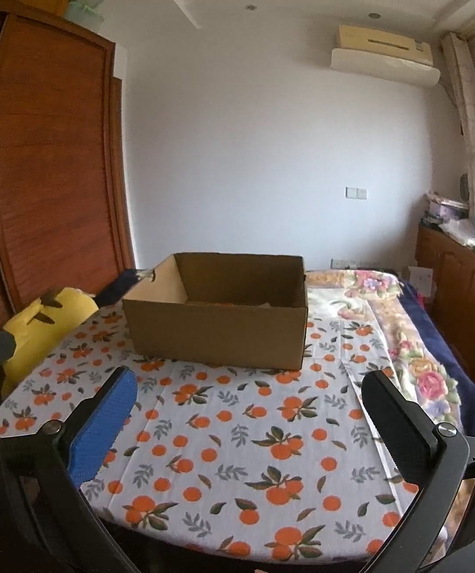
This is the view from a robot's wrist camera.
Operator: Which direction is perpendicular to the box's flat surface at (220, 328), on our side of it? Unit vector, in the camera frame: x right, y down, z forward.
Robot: [-0.17, 0.46, -0.87]
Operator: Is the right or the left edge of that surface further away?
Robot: left
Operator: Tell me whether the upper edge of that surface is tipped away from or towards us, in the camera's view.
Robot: towards
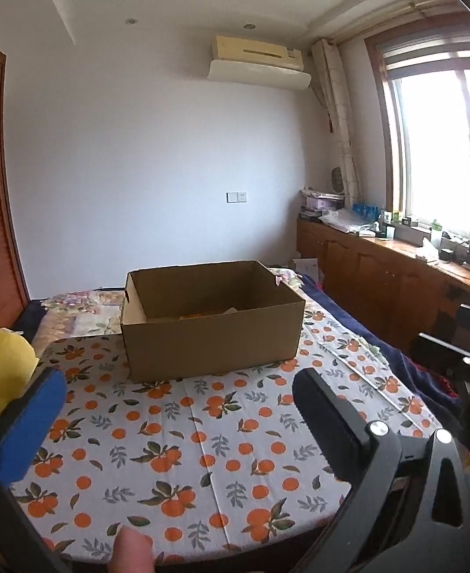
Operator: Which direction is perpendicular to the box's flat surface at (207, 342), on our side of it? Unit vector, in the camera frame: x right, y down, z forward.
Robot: [0.31, 0.42, -0.85]
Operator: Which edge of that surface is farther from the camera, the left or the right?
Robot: right
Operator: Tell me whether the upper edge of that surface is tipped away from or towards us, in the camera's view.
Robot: towards
